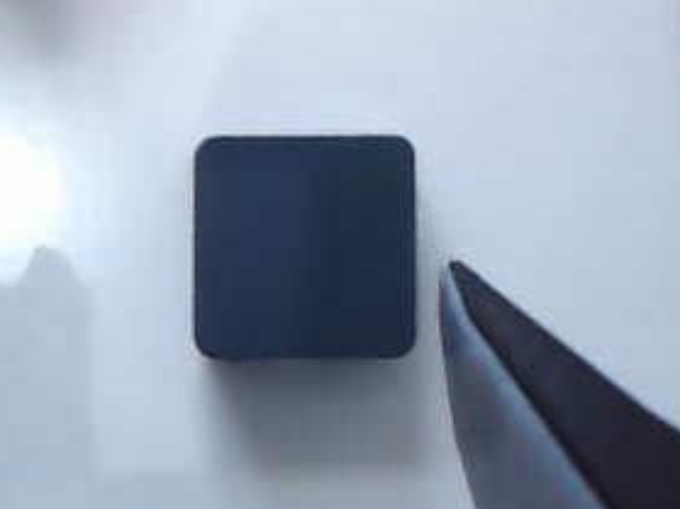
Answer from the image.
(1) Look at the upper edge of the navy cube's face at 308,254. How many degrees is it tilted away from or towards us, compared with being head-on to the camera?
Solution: Towards by 5°
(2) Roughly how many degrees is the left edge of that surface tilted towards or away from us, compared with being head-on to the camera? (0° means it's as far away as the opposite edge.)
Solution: Towards by 2°
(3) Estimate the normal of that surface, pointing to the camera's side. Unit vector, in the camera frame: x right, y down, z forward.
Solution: x=0.06, y=0.09, z=-0.99
